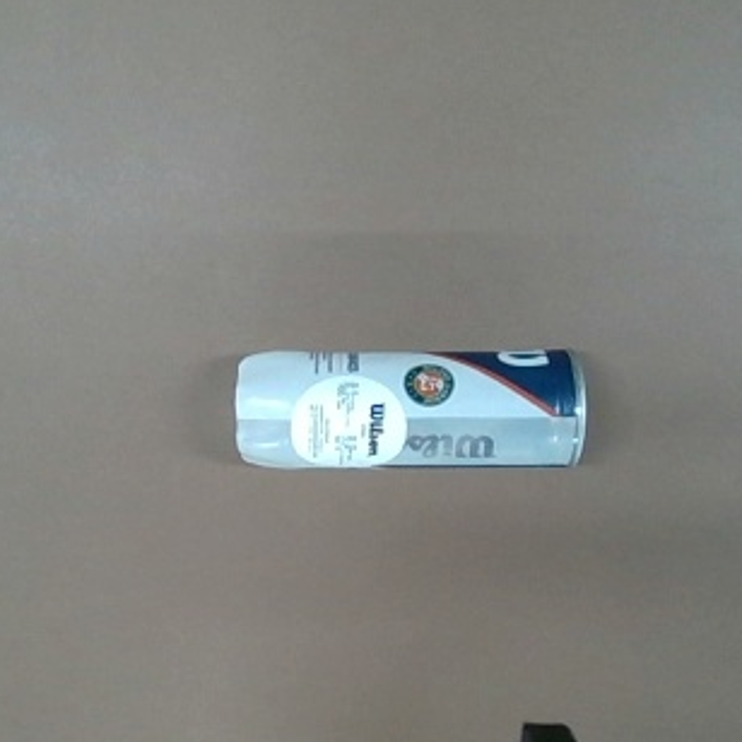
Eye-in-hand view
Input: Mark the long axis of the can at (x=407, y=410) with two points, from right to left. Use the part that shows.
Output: (x=584, y=410) and (x=236, y=410)
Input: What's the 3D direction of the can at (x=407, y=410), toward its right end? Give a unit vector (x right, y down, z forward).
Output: x=1.00, y=0.00, z=0.05
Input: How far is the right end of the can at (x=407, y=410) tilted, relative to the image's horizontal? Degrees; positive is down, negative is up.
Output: 0
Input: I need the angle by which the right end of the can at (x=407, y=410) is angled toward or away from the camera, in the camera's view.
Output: away by 6 degrees
